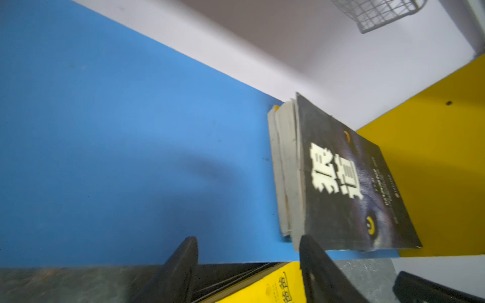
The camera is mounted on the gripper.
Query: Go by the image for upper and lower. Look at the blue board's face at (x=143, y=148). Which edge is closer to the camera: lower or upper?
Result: Lower
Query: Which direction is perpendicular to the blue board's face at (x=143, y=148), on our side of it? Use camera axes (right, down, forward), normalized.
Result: x=0.46, y=-0.47, z=-0.75
